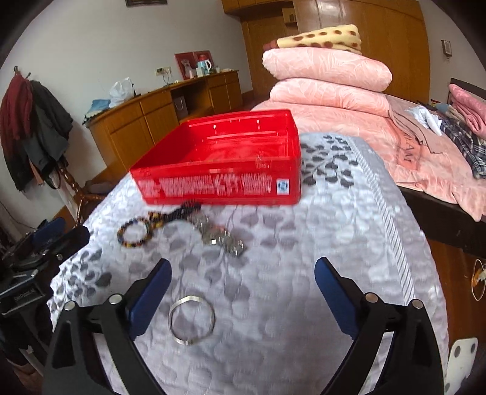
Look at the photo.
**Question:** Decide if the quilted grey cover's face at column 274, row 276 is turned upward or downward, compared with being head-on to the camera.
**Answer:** up

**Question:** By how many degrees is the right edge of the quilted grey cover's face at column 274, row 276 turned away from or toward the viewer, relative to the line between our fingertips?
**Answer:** toward by 9 degrees

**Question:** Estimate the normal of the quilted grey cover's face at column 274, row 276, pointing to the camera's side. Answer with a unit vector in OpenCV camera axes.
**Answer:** (-0.16, -0.76, -0.63)

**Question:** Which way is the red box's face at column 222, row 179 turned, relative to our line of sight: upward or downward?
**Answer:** down

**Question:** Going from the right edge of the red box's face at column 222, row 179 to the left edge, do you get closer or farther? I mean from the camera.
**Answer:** farther

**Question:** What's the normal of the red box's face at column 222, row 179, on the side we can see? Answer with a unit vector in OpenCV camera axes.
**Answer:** (-0.16, 0.63, -0.76)

